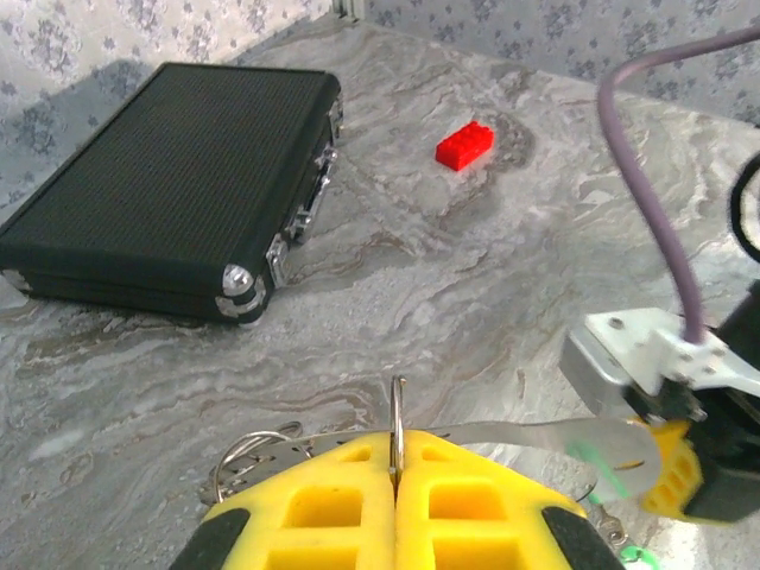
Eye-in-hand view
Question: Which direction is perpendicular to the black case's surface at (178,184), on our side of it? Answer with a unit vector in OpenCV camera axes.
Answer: [-0.01, -0.63, -0.78]

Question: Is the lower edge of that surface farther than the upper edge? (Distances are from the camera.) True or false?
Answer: False

